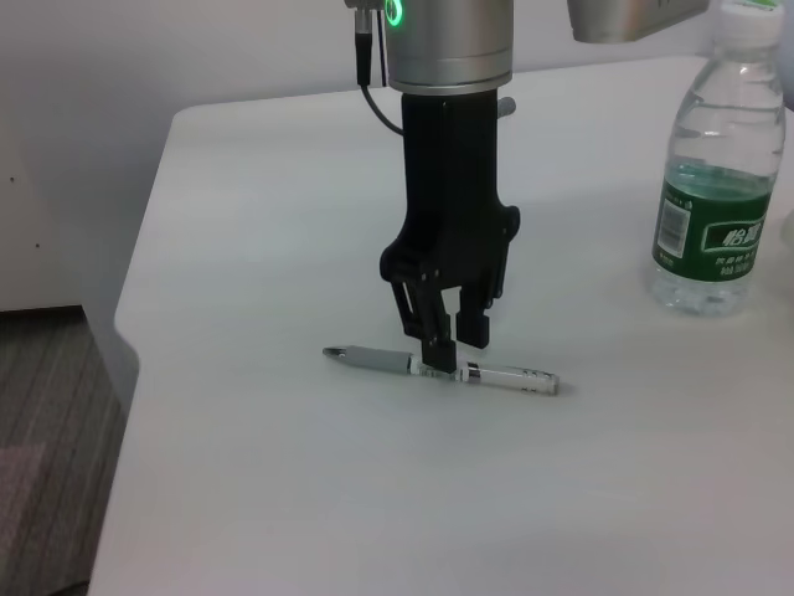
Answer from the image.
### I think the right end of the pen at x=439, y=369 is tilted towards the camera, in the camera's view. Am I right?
yes

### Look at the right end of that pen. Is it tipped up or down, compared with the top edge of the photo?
down

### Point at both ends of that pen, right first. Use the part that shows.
x=559, y=386 and x=322, y=352

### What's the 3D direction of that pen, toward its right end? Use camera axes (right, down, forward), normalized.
(0.96, 0.11, -0.27)

